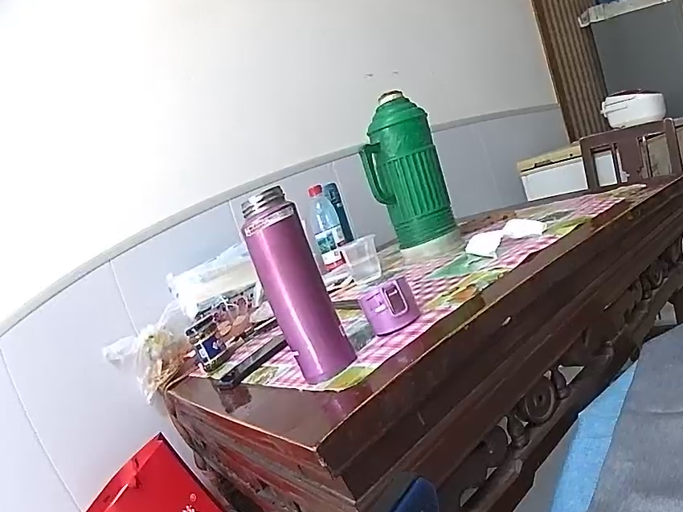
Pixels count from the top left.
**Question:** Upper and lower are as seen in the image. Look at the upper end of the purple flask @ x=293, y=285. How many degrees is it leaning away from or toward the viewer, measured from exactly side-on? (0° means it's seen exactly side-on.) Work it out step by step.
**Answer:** Ends: upper x=260, y=192; lower x=333, y=376
Axis, lower to upper (right, down, forward): [-0.39, -0.92, -0.05]
Result: Toward the viewer by 4°

